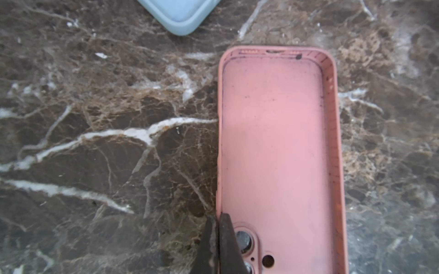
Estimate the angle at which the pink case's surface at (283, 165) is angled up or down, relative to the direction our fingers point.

Up by 29 degrees

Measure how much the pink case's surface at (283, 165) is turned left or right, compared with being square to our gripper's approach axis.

Right by 2 degrees

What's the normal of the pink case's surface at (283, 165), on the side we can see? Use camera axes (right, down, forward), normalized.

[0.06, -0.05, -1.00]

